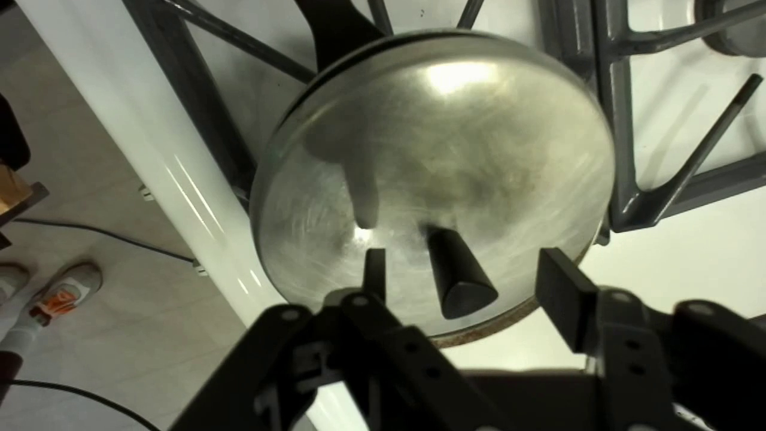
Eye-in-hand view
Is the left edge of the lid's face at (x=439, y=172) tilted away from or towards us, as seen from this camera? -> towards
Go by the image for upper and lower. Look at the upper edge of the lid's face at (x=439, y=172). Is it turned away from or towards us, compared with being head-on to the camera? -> towards
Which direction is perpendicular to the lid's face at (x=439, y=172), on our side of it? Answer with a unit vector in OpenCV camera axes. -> [0.14, 0.57, -0.81]
